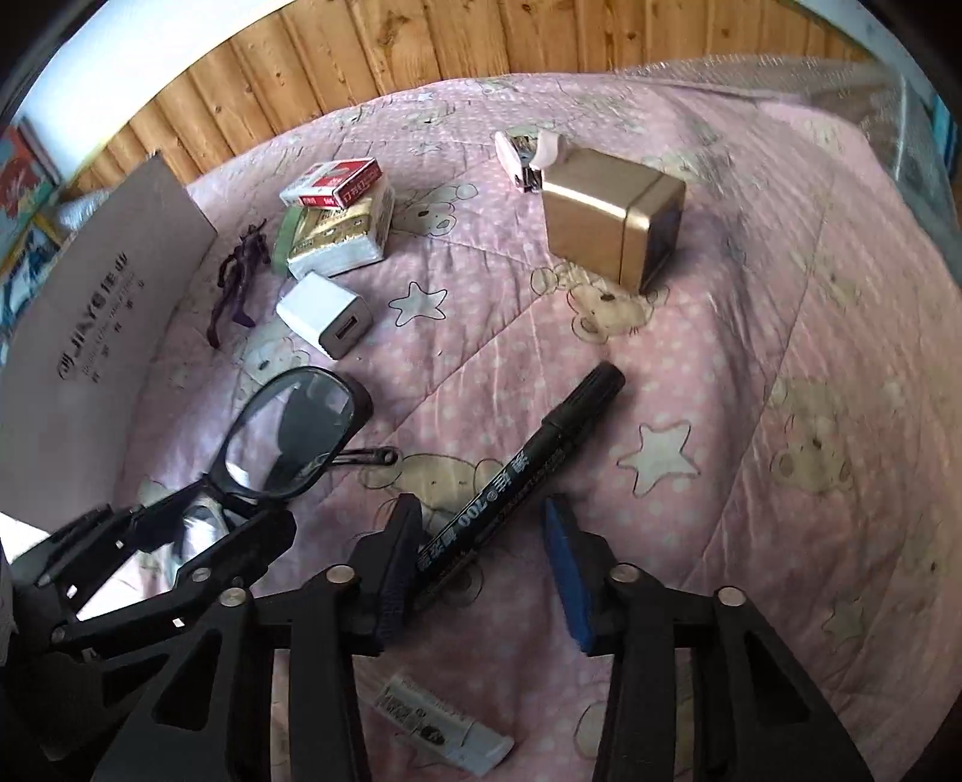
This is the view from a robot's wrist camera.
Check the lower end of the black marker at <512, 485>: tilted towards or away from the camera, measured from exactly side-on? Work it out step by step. Ends: lower <402, 595>; upper <616, 367>
Axis, upper to lower (right, down, forward): (-0.69, 0.68, -0.25)
Result: Towards.
